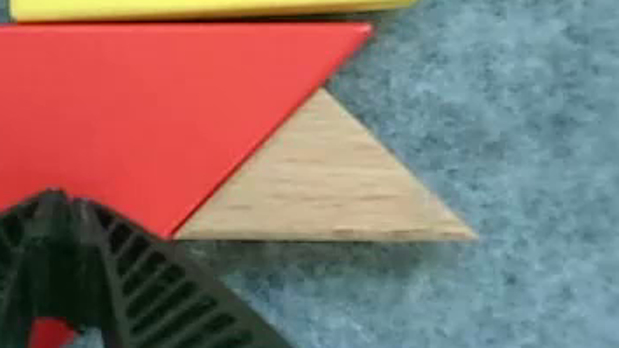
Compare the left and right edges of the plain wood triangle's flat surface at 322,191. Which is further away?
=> the right edge
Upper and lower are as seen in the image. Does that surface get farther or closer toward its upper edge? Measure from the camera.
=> farther
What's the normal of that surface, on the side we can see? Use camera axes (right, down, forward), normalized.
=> x=0.16, y=-0.18, z=-0.97
